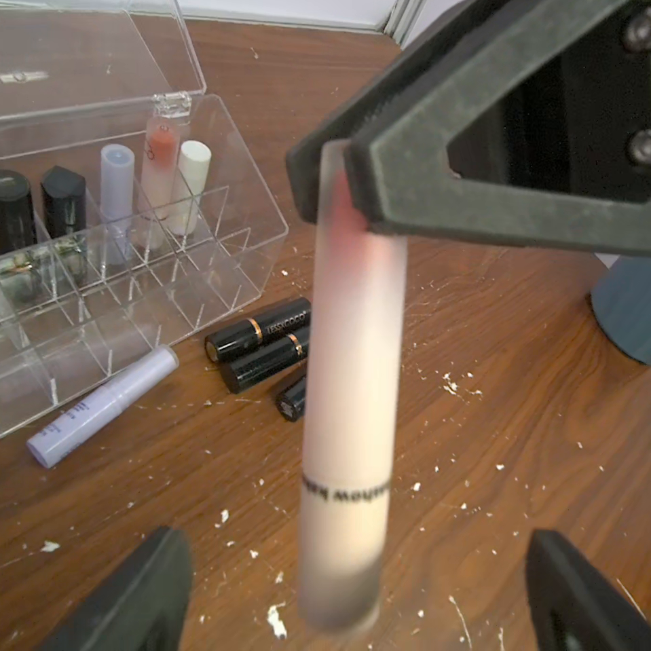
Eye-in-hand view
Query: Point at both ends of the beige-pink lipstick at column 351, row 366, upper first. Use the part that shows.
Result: column 355, row 142 and column 346, row 633
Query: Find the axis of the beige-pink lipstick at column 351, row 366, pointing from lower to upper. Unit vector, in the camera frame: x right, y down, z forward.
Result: [0.01, -0.98, -0.20]
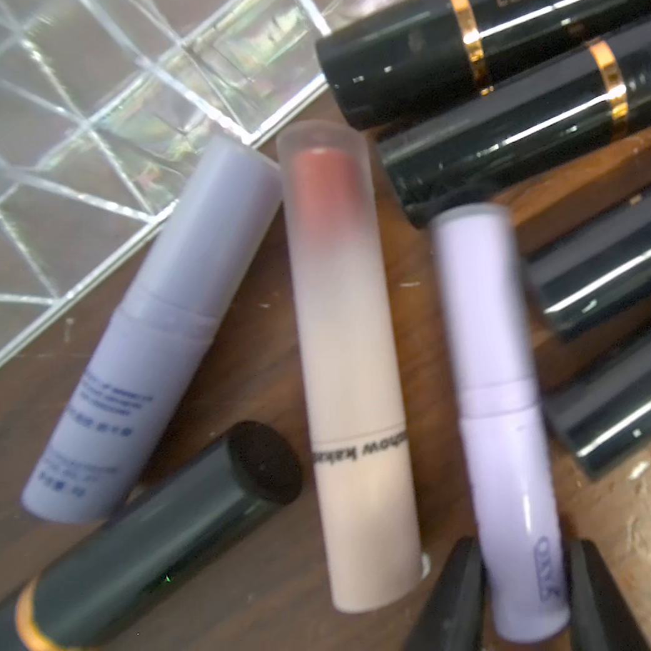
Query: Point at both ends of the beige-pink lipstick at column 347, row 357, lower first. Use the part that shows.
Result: column 381, row 607 and column 315, row 120
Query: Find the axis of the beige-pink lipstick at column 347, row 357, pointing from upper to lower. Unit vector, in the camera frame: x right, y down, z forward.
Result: [0.14, 0.99, -0.10]
